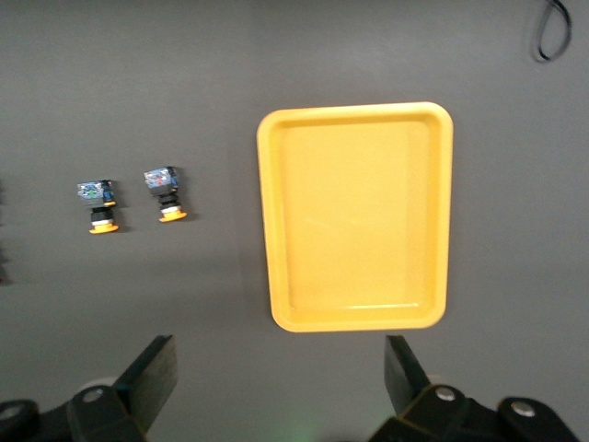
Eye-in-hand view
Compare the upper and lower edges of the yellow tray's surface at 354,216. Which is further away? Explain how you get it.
Normal (right, down, forward): [-0.04, 0.22, -0.97]
Result: the lower edge
